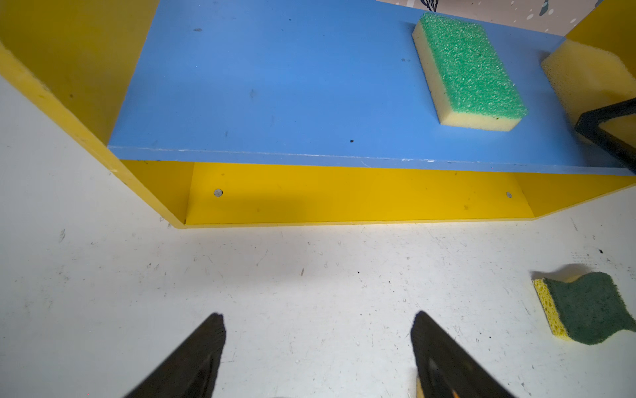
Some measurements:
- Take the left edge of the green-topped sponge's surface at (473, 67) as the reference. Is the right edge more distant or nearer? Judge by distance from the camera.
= more distant
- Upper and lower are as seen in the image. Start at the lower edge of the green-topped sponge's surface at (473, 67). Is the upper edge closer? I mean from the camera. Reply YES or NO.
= NO
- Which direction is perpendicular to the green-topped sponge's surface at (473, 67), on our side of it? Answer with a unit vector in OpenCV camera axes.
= x=0.19, y=-0.40, z=-0.90
